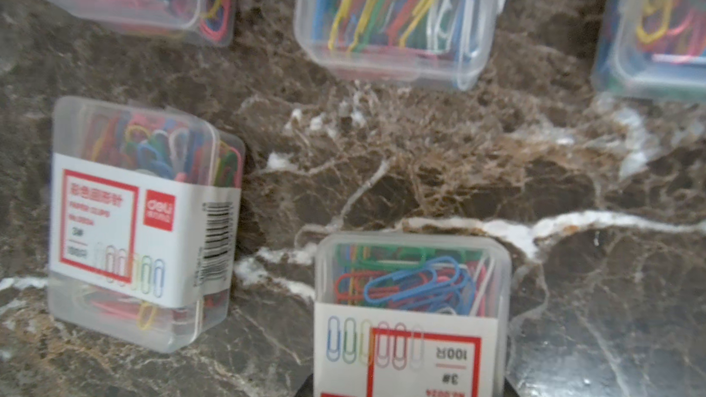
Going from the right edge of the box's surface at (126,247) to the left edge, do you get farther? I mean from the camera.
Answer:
Yes.
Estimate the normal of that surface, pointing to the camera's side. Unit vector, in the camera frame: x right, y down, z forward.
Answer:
x=-0.32, y=0.00, z=-0.95
